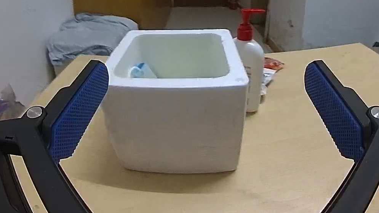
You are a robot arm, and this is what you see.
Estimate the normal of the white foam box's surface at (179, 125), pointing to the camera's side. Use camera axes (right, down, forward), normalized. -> x=-0.02, y=0.62, z=-0.78
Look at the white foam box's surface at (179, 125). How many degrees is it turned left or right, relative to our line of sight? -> 5 degrees left
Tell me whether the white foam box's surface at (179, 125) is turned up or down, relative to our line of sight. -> Down
